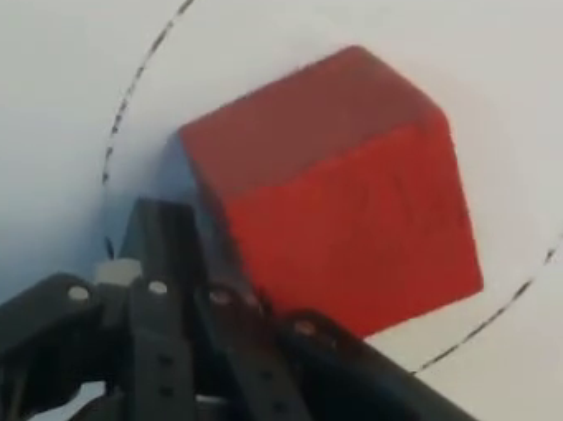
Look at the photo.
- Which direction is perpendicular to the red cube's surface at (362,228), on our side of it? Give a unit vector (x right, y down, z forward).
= (0.27, 0.39, -0.88)
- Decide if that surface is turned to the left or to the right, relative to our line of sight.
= Right.
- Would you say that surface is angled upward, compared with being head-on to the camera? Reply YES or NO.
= NO
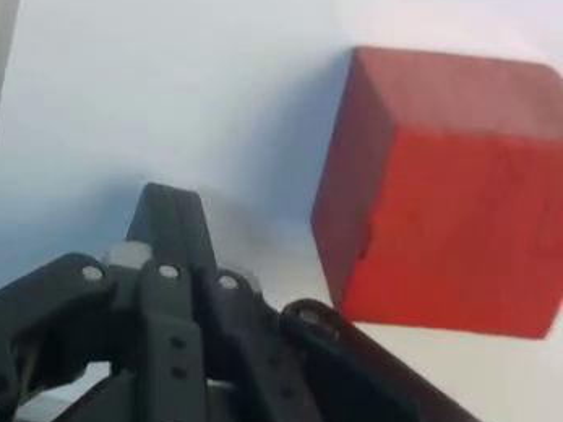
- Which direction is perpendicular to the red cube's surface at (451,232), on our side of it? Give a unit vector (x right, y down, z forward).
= (0.09, 0.43, -0.90)
